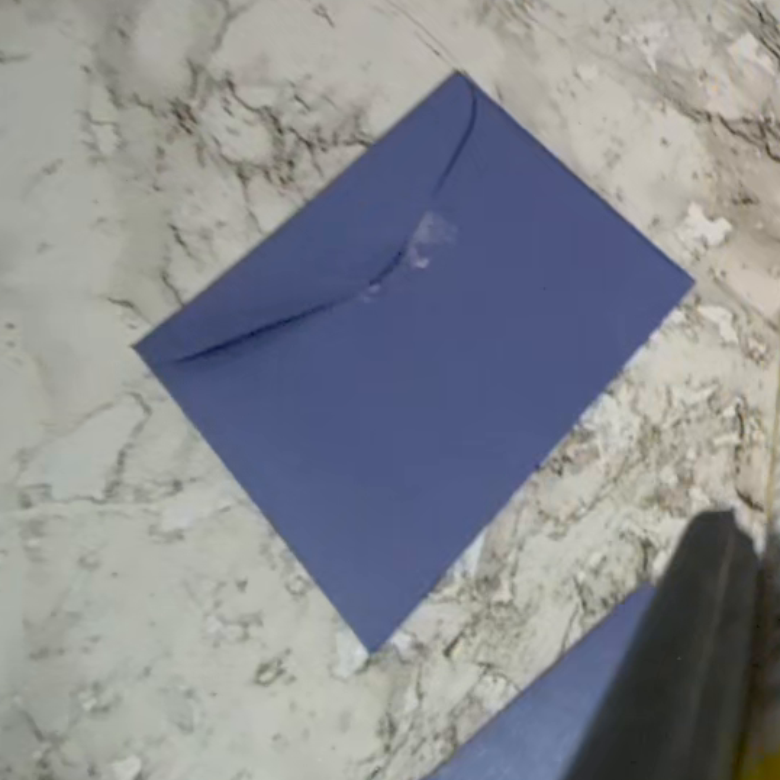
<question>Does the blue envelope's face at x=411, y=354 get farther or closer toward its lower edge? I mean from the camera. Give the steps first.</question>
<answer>Normal (right, down, forward): x=-0.37, y=-0.31, z=-0.88
Result: Closer</answer>
